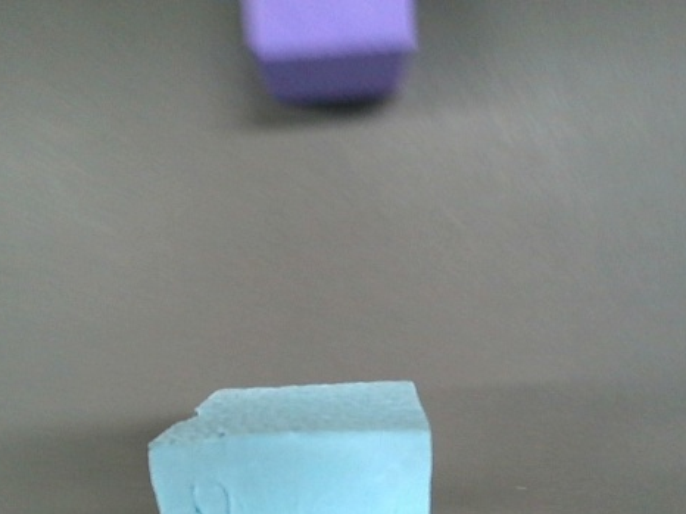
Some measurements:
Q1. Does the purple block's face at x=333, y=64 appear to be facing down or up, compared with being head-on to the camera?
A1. down

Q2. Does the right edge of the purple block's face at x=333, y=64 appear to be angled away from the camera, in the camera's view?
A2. yes

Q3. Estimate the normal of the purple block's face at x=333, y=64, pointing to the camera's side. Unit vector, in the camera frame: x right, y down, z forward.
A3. [0.08, 0.99, -0.07]

